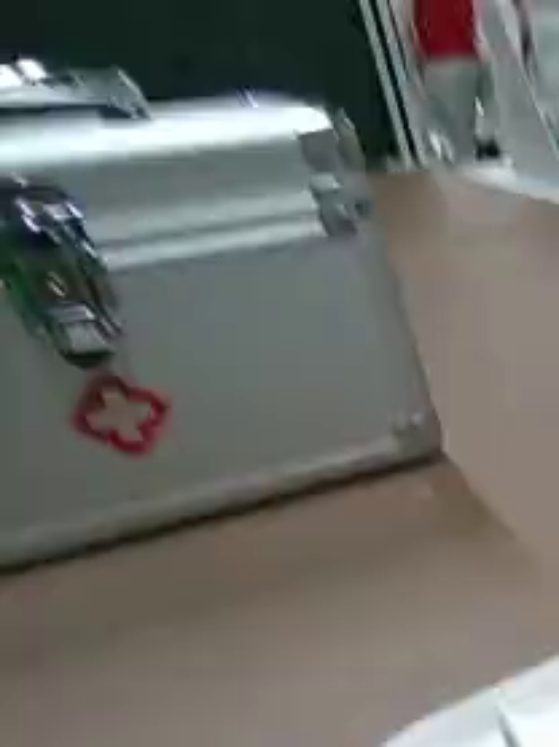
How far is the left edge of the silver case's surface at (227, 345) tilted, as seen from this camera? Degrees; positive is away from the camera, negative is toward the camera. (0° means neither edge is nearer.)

-5

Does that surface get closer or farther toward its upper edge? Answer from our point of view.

closer

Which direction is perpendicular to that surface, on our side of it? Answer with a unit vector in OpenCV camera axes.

[0.12, 0.21, -0.97]

